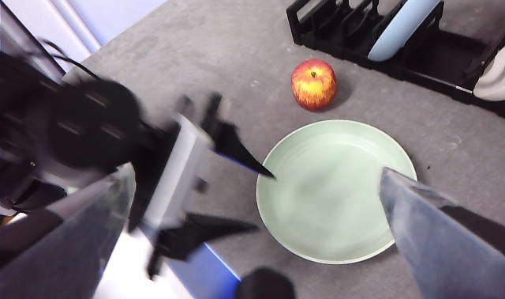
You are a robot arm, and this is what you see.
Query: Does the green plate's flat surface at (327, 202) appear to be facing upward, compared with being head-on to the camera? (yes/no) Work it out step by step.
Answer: Normal (right, down, forward): (-0.29, -0.56, -0.78)
Result: Yes
